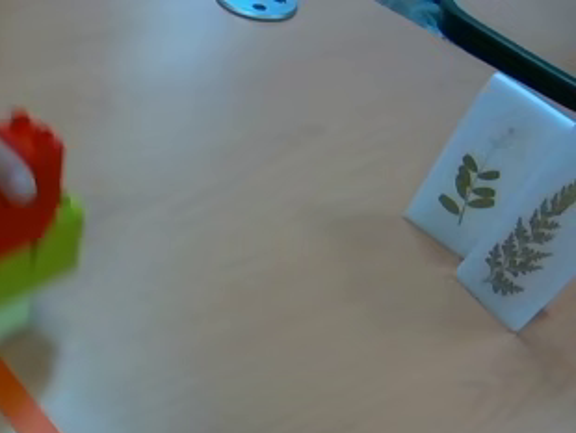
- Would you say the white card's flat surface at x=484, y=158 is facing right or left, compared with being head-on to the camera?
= Left.
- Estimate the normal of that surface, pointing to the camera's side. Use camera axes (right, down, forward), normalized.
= (-0.68, 0.10, -0.73)
